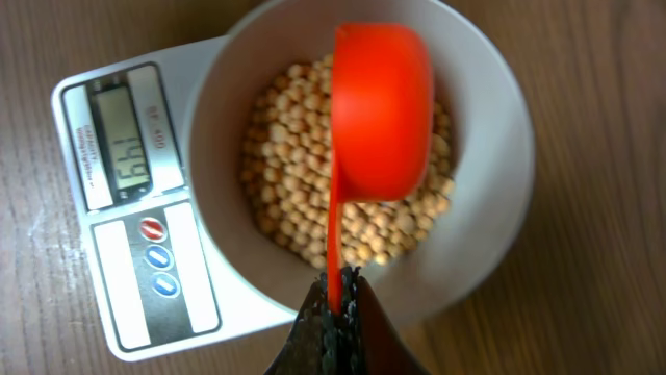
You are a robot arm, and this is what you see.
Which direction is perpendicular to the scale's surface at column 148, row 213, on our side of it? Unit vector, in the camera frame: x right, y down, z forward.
[-0.03, -0.02, -1.00]
